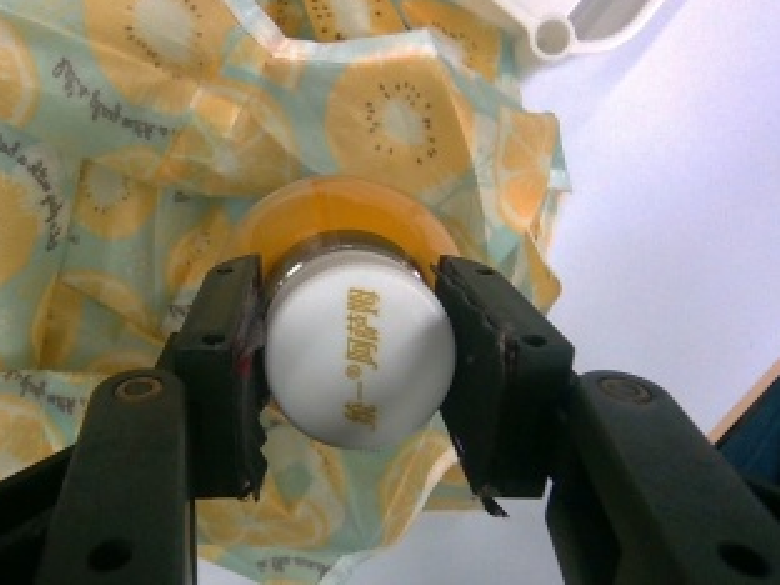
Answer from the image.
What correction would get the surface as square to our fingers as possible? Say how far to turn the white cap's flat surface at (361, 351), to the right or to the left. 0°.
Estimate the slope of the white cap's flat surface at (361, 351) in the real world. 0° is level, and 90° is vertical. 2°.
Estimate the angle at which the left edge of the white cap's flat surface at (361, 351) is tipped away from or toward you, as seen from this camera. 7° toward.
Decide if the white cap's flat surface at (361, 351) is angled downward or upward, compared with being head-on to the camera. Down.
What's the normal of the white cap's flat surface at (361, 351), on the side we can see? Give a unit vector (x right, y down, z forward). [0.17, 0.18, -0.97]
